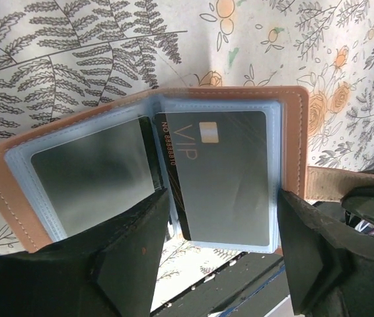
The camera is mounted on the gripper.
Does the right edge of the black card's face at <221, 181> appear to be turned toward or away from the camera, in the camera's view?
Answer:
Toward.
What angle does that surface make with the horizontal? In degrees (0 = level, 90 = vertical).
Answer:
52 degrees.
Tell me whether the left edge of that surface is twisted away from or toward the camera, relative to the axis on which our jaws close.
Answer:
Away.
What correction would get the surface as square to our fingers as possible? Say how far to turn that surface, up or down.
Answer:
Turn it 23 degrees down.
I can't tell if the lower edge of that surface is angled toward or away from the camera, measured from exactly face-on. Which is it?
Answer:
Away.
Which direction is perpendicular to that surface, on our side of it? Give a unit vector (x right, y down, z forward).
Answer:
x=-0.34, y=0.44, z=-0.83
